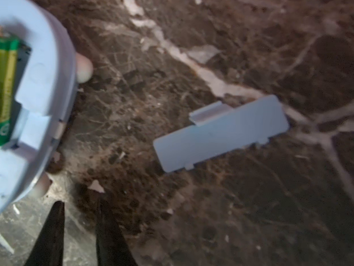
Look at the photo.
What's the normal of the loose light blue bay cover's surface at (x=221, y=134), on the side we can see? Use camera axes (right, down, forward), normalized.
[0.27, 0.16, -0.95]

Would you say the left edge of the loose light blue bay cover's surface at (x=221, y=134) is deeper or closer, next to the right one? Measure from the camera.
Closer.

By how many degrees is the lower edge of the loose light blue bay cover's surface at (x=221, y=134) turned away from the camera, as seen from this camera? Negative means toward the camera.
10

